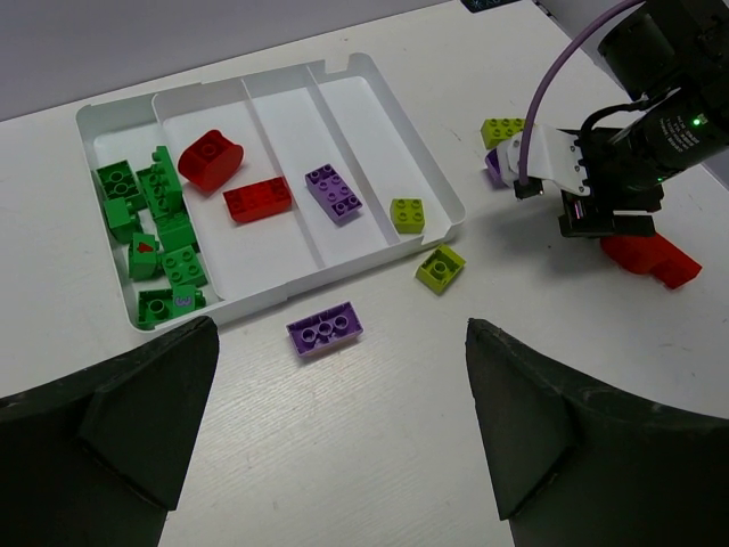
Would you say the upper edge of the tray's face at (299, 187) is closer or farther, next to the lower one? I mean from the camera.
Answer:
Farther.
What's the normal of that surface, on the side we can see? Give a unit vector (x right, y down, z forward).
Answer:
[0.13, -0.43, -0.89]
